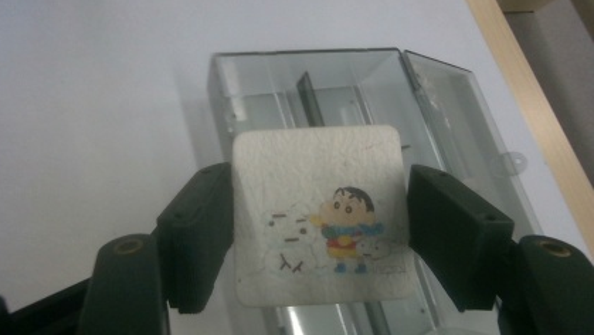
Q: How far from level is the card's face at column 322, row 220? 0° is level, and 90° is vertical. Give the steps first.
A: Normal (right, down, forward): [0.07, -0.13, -0.99]
Up: [0.35, -0.26, -0.90]
Result: 18 deg
